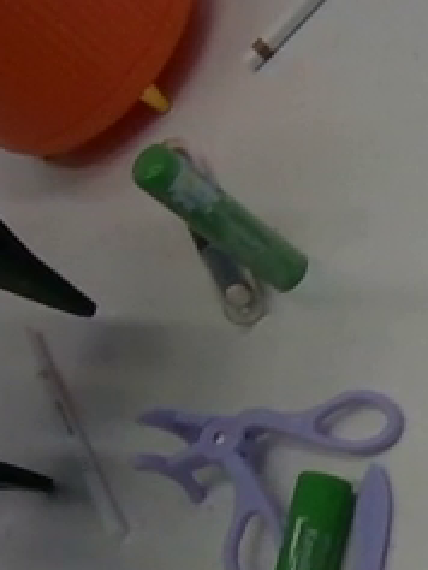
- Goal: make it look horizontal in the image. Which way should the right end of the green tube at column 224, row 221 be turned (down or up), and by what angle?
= Turn it 38° up.
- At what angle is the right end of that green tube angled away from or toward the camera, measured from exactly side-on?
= 29° away.
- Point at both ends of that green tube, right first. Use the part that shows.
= column 300, row 281 and column 139, row 154
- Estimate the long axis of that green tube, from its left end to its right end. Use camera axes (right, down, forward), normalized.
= (0.70, 0.51, 0.50)
